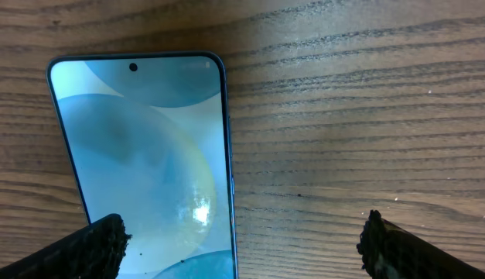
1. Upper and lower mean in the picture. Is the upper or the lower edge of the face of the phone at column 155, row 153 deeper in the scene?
the lower edge
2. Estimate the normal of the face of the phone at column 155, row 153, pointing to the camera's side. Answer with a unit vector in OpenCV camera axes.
(-0.01, 0.32, -0.95)
